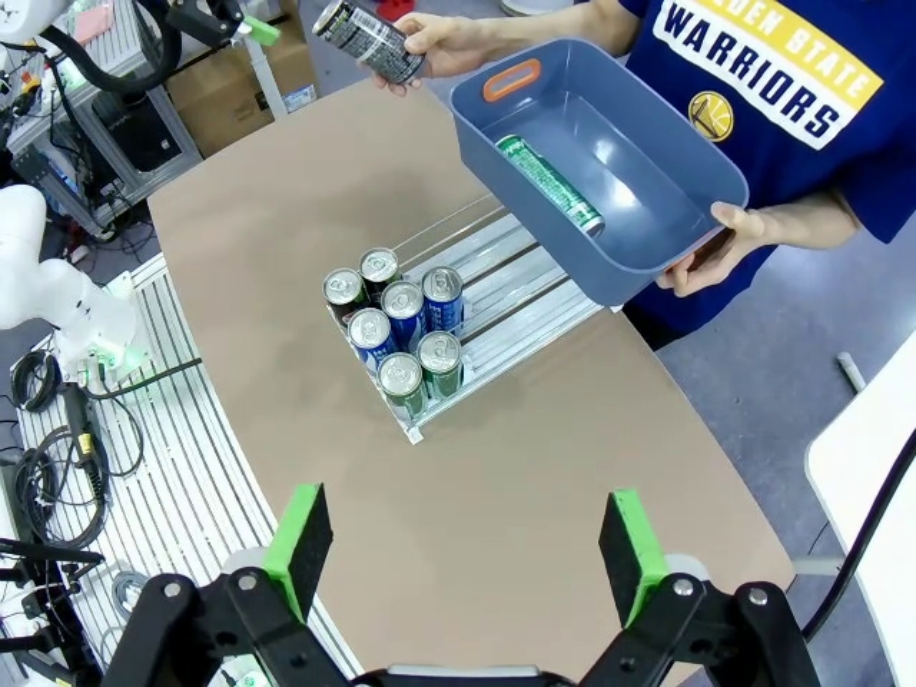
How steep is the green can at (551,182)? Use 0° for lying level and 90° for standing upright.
4°.
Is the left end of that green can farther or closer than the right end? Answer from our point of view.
Farther.
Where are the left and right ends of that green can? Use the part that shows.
(502,136) and (598,229)
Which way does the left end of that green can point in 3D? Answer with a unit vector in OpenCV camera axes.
[-0.63, -0.75, 0.21]
